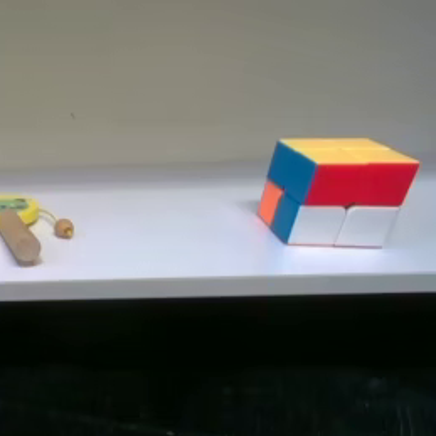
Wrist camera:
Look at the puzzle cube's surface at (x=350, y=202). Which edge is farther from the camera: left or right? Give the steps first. Normal (right, down, forward): [0.28, 0.43, -0.86]
Result: the right edge
